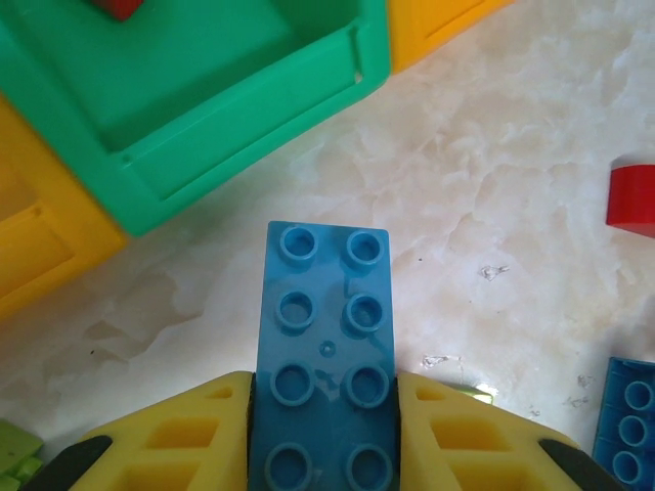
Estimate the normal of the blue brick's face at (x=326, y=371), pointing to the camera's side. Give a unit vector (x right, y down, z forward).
(0.10, -0.41, -0.91)
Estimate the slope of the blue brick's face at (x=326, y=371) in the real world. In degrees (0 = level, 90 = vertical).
17°
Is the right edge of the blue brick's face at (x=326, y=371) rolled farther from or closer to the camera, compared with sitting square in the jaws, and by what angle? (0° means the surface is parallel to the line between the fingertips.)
Farther from the camera by 5°
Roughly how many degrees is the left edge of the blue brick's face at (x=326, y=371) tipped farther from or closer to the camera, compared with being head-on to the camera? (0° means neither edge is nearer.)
Closer to the camera by 6°
